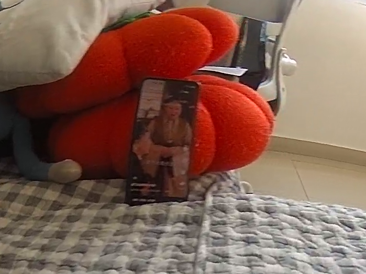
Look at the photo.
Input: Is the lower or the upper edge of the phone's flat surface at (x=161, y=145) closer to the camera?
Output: Lower.
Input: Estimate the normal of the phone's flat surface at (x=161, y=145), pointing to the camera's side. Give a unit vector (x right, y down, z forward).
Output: x=0.14, y=-0.24, z=-0.96
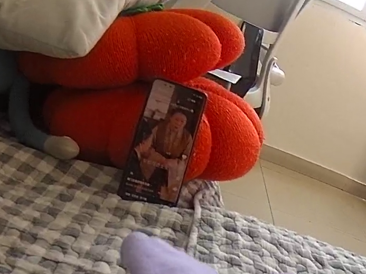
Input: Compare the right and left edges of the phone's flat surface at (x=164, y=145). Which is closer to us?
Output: Left.
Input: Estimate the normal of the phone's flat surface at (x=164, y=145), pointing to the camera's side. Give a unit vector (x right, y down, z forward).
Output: x=0.27, y=-0.14, z=-0.95
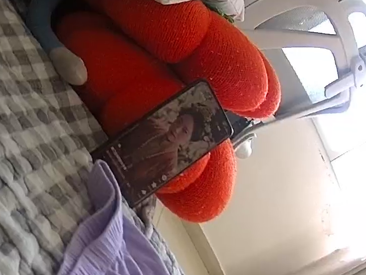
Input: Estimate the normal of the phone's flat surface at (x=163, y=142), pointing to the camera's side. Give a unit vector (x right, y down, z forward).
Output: x=0.48, y=0.09, z=-0.88
